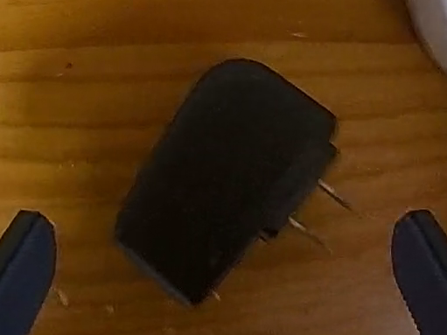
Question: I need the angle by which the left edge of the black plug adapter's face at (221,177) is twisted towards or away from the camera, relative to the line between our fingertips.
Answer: towards by 4 degrees

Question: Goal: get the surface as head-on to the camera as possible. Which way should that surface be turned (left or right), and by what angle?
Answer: turn it left by 5 degrees

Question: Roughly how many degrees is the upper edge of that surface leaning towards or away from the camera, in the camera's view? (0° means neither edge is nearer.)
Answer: towards by 2 degrees

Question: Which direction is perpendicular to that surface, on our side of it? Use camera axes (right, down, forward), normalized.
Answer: [0.09, 0.02, -1.00]

